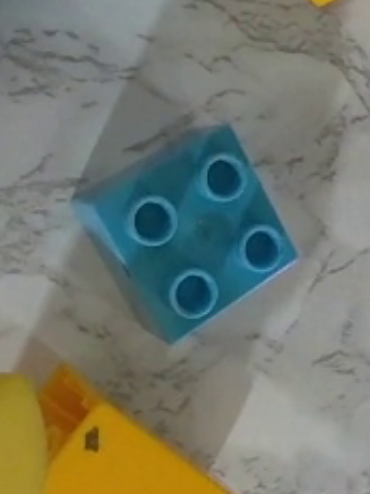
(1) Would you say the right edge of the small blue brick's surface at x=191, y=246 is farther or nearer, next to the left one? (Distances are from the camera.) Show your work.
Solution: Normal (right, down, forward): (0.36, 0.10, -0.93)
Result: Farther.
